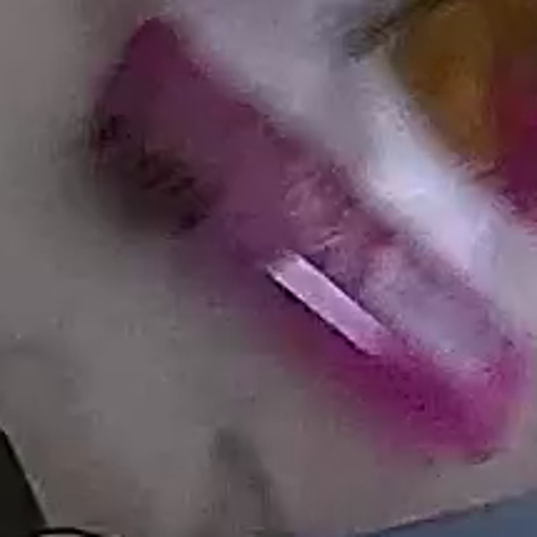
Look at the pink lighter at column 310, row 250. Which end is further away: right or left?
right

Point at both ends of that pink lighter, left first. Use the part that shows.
column 105, row 69 and column 509, row 433

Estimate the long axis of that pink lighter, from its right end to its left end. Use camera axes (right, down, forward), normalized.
(-0.62, -0.52, -0.59)

